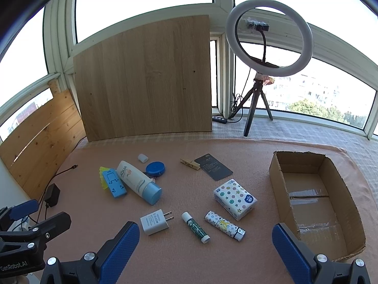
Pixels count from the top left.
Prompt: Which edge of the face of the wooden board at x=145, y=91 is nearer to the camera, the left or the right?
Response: The right edge

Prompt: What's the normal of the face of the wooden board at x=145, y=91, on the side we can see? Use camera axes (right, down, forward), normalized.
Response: x=-0.15, y=0.40, z=-0.91

